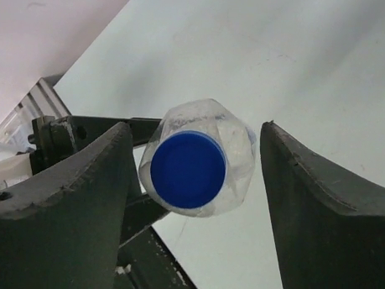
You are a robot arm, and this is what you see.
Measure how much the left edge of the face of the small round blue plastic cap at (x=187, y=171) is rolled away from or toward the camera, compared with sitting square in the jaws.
Away from the camera by 9°
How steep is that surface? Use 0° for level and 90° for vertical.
27°
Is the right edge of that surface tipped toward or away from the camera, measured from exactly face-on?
Toward the camera
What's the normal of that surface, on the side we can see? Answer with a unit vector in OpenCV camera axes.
[-0.18, 0.03, -0.98]
